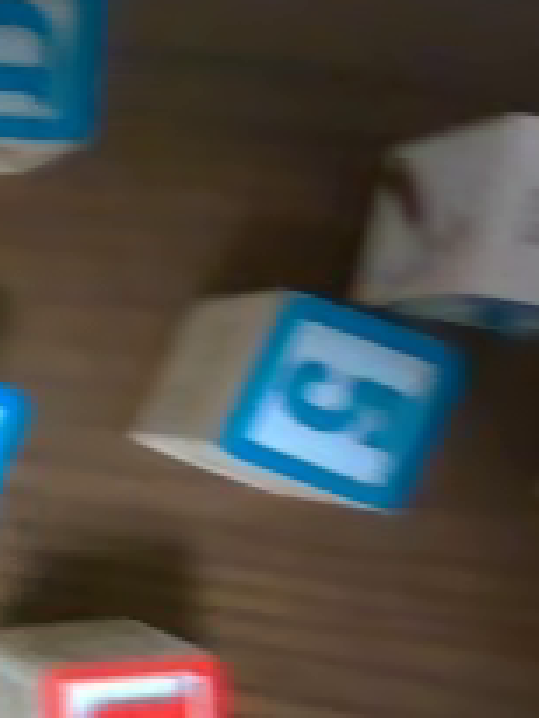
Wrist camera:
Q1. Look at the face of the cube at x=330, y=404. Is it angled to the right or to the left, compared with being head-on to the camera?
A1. Right

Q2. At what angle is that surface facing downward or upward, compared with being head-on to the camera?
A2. 2 degrees down

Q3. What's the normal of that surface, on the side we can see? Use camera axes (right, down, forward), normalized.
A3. [0.48, 0.00, -0.88]

